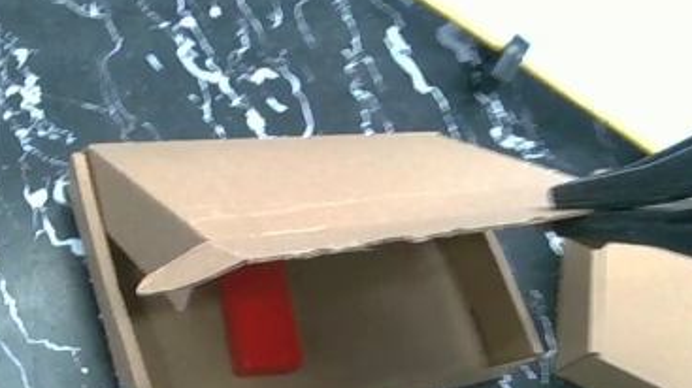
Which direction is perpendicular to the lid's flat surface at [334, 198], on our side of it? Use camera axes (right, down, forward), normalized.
[0.07, -0.97, -0.25]

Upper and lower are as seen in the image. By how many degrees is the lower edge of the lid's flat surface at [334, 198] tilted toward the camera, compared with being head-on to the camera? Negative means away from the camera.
75

